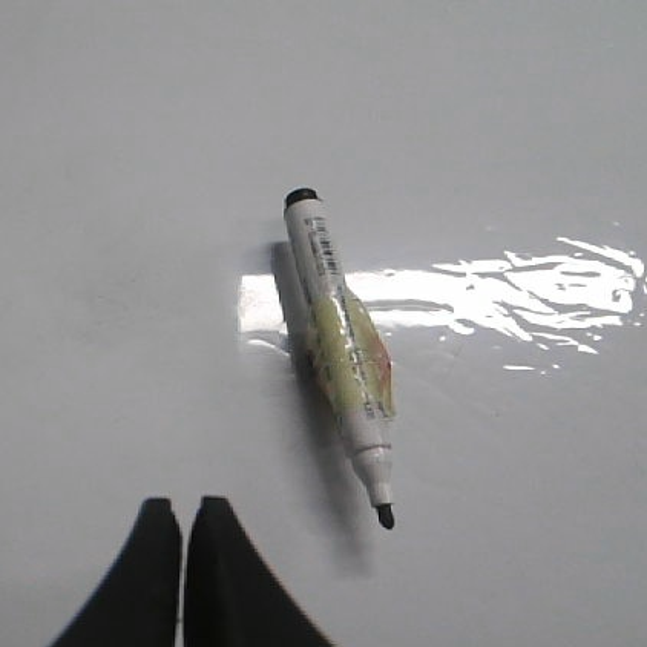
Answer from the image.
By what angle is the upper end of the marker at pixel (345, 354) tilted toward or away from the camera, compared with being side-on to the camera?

19 deg away from the camera

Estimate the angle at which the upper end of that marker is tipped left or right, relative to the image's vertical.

15 deg left

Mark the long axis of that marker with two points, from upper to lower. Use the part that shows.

(299, 188) and (393, 527)

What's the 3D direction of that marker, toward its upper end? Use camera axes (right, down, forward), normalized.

(-0.24, -0.90, 0.36)

